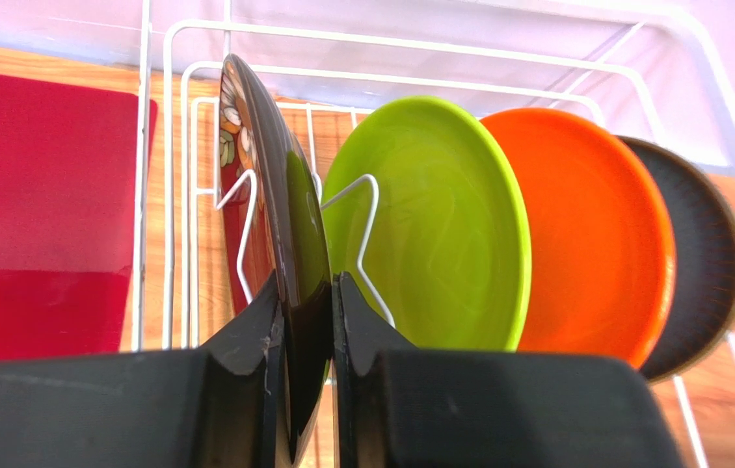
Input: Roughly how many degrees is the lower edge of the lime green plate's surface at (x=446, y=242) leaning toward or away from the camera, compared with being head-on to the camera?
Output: Toward by 6 deg
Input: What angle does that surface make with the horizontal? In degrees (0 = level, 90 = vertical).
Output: 74 deg
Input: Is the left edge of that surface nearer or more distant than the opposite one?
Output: More distant
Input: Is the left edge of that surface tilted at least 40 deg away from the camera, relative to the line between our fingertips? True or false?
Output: True
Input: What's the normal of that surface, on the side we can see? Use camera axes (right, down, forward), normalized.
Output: (-0.80, -0.09, -0.60)
